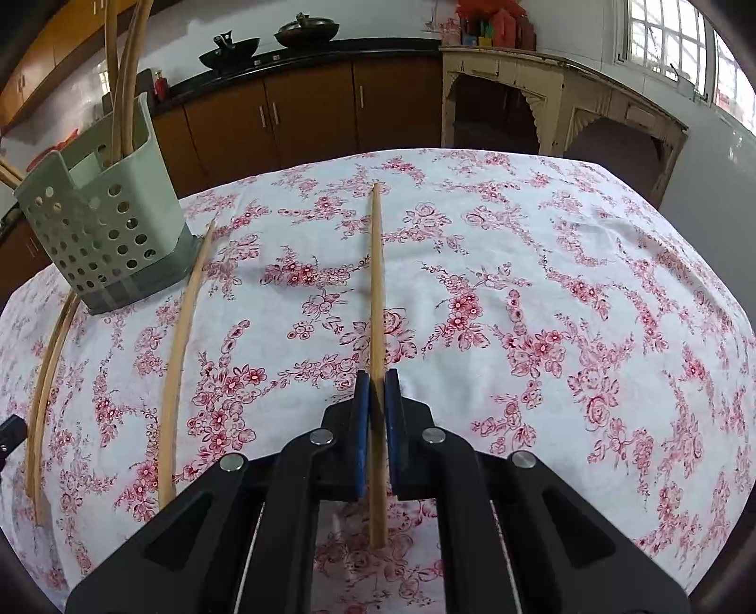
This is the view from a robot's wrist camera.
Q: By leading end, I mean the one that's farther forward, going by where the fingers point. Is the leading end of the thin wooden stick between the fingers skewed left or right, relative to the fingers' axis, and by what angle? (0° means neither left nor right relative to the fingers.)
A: 0 degrees
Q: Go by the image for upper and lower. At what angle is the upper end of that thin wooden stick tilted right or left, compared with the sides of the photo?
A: 0 degrees
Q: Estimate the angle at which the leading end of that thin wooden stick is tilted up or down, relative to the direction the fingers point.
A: up by 35 degrees
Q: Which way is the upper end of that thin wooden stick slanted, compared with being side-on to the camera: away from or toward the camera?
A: away
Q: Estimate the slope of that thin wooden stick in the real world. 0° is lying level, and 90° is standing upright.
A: 0 degrees
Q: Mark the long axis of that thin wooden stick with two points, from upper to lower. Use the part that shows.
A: [376, 183] and [378, 548]
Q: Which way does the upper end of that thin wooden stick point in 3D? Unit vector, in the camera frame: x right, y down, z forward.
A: [-0.01, -0.76, 0.65]
